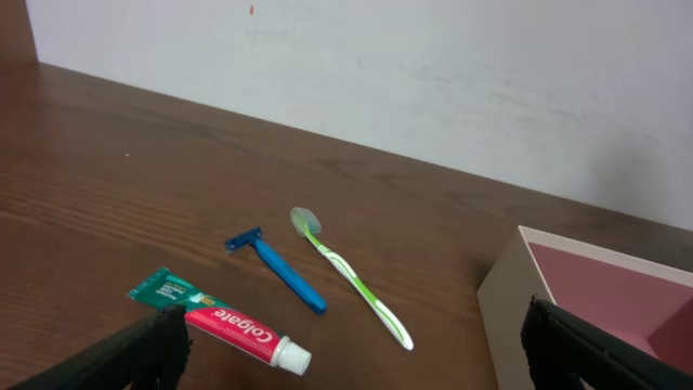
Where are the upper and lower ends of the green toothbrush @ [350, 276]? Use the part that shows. [291, 210] and [413, 347]
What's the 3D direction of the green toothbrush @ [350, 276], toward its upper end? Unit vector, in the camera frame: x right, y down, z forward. (-0.59, -0.54, 0.60)
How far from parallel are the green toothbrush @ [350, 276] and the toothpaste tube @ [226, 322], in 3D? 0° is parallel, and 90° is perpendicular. 28°
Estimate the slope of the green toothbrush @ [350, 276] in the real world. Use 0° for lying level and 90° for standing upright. 0°
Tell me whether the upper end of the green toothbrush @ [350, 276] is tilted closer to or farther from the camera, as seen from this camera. farther
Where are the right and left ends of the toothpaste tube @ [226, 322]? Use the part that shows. [307, 366] and [141, 276]
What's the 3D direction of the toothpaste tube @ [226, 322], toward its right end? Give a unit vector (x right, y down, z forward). (0.90, 0.33, -0.29)
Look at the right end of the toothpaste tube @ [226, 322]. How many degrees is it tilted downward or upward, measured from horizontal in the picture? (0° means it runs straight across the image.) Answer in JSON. {"direction": "down", "degrees": 29}
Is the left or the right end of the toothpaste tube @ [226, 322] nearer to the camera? right
